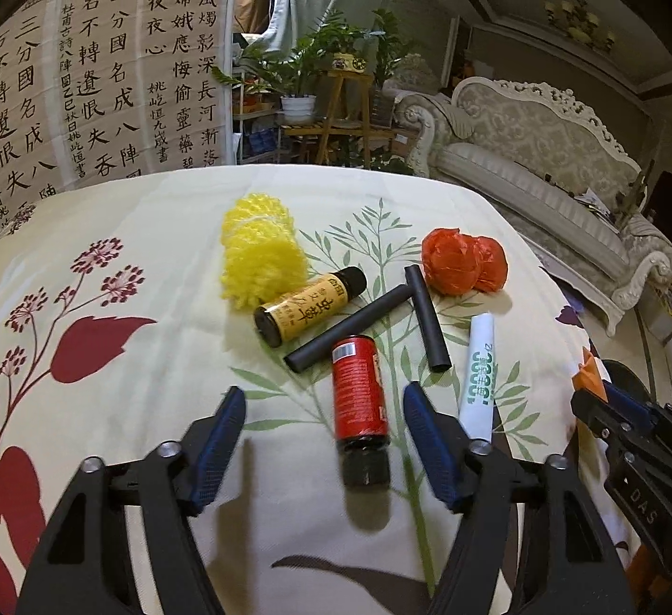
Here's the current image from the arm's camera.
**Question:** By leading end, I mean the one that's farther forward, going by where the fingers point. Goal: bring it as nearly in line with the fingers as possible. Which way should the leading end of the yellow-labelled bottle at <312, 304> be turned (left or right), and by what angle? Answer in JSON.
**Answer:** {"turn": "left", "degrees": 49}

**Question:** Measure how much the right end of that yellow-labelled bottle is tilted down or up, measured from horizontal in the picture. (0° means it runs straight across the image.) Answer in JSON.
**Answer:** {"direction": "up", "degrees": 30}

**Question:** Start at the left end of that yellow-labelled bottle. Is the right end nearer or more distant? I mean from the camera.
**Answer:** more distant

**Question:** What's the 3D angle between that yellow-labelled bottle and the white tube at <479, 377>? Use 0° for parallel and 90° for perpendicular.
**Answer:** 31°

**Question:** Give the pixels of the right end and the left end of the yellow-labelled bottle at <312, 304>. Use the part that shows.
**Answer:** <364, 274> and <260, 335>

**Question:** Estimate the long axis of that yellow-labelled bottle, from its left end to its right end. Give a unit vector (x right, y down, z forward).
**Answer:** x=0.69, y=-0.43, z=0.58

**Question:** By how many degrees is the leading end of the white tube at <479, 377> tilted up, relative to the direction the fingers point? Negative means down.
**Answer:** 43

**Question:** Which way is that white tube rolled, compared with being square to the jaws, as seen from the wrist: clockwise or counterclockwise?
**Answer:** clockwise

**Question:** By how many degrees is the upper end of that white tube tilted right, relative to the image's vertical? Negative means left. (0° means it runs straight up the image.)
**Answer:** 5

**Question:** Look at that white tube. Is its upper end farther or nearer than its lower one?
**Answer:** farther

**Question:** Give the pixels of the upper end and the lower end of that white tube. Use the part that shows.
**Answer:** <482, 313> and <471, 441>

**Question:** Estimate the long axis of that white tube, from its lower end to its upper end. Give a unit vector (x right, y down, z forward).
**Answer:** x=0.29, y=-0.79, z=0.54

